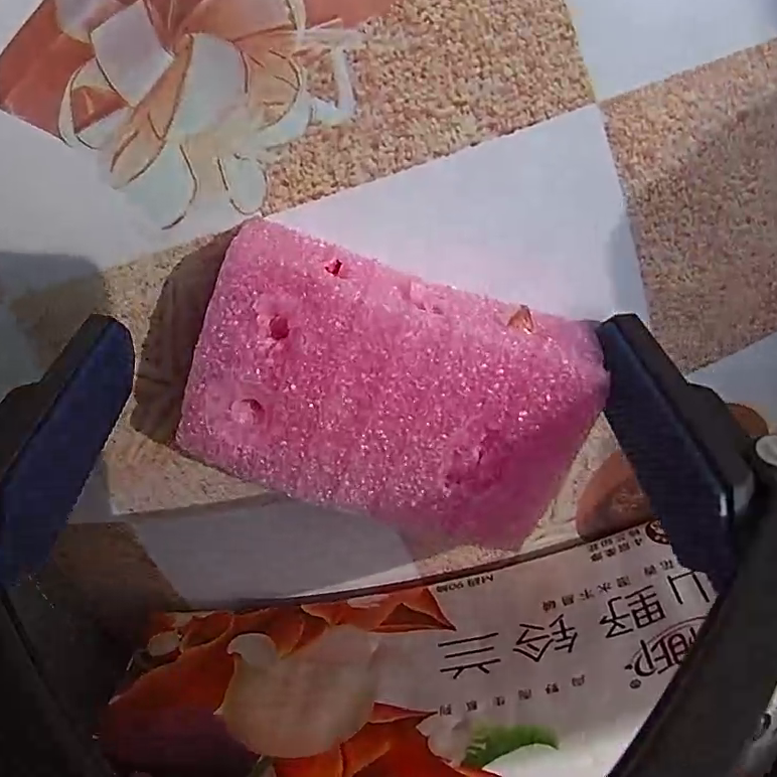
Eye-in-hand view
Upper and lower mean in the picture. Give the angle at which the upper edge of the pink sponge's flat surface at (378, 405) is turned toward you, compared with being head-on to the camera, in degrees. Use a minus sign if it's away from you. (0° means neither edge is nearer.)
22
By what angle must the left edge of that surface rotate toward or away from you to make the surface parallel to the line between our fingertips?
Turn it 3 degrees toward me.
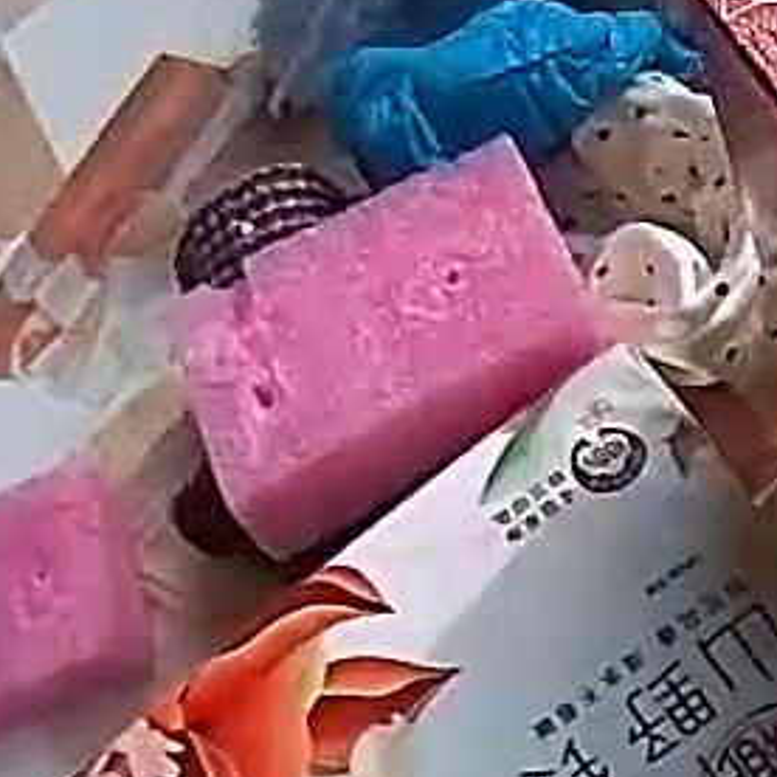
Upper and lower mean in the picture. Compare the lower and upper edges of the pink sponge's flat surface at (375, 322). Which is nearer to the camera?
The lower edge.
